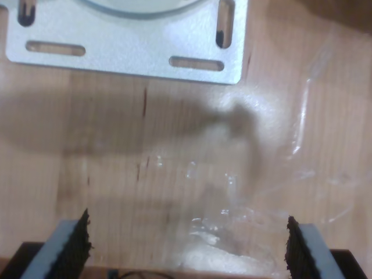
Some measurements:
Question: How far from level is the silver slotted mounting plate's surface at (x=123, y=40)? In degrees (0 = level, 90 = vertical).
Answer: 1°.

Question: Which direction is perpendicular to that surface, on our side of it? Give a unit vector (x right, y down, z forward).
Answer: x=0.09, y=0.09, z=-0.99

